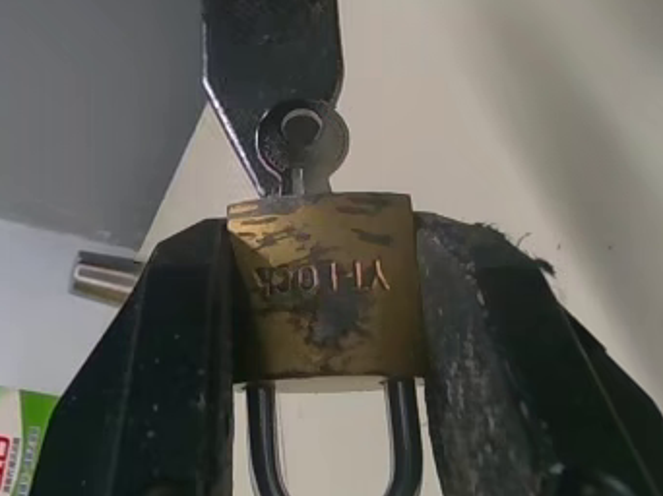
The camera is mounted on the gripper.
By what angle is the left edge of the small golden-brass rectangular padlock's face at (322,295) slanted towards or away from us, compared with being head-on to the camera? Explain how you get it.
Normal (right, down, forward): [-0.04, -0.26, -0.97]
Result: away from us by 3 deg
